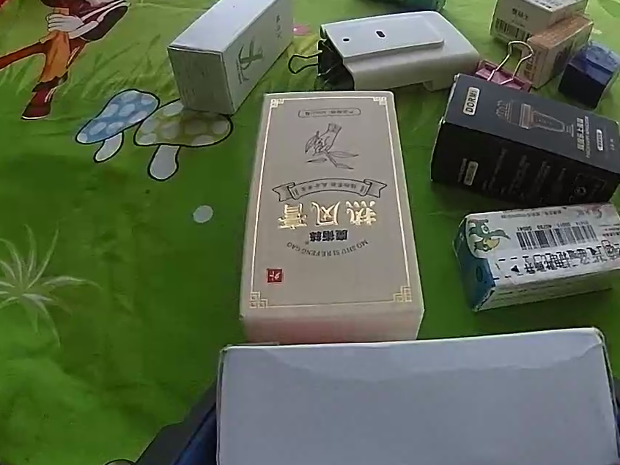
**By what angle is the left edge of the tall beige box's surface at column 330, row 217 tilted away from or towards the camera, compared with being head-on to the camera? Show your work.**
Normal (right, down, forward): [-0.08, -0.56, -0.83]
Result: 3 deg away

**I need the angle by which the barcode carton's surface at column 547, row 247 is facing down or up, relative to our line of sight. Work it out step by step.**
Normal (right, down, forward): [-0.03, -0.53, -0.85]
Result: 33 deg up

